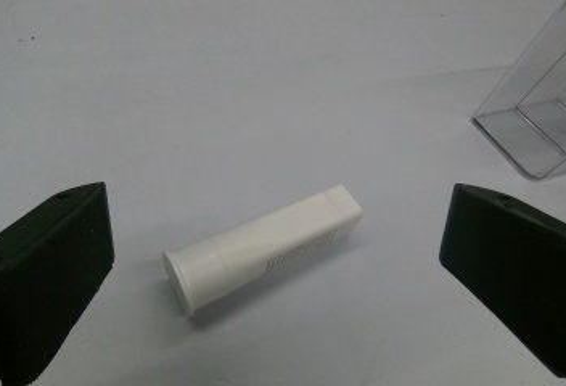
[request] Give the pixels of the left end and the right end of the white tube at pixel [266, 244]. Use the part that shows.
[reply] [173, 287] and [357, 201]
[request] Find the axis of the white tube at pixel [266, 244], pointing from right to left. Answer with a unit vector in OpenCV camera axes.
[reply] [-0.82, 0.34, -0.46]
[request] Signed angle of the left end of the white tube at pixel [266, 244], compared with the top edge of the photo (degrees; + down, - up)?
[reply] 25
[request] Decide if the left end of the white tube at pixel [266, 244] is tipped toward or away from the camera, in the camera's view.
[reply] Toward the camera.
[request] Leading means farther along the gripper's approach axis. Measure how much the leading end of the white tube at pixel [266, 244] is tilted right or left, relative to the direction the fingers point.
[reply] 61° right.
